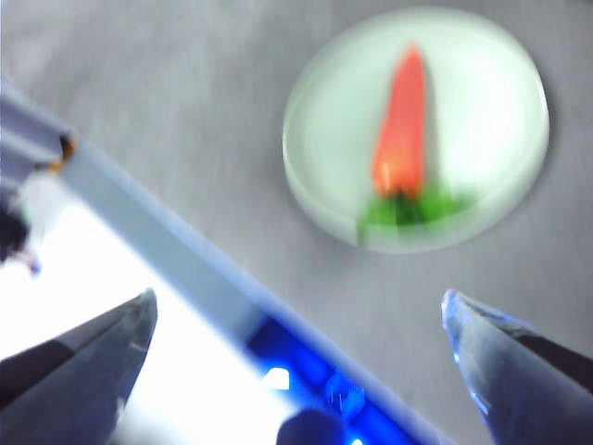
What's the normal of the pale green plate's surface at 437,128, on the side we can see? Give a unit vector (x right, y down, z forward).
[-0.35, -0.27, -0.90]
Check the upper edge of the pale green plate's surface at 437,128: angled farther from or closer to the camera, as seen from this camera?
Farther from the camera
